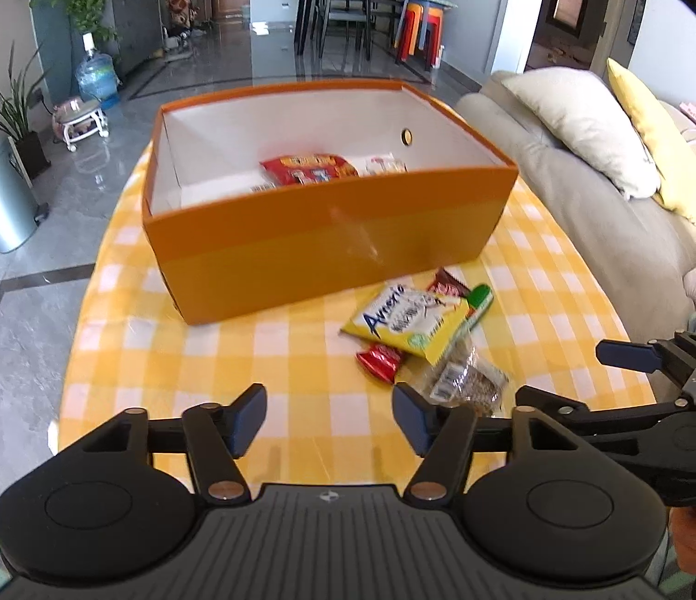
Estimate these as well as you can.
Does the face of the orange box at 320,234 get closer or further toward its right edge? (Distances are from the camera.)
Further
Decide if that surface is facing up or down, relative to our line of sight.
Down
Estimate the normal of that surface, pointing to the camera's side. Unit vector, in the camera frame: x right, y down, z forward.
(0.36, 0.76, -0.54)
